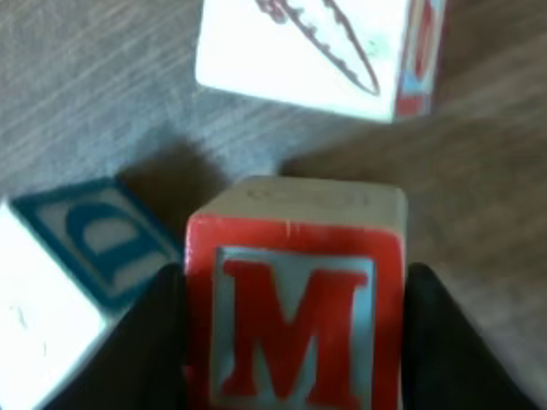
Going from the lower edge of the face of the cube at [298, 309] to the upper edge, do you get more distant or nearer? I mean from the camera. nearer
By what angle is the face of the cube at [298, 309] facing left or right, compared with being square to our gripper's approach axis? 9° left
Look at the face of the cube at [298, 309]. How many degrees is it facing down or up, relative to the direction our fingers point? 25° up
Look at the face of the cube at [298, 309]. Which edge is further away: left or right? left
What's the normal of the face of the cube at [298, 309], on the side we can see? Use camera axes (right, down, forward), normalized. [-0.19, 0.19, -0.96]
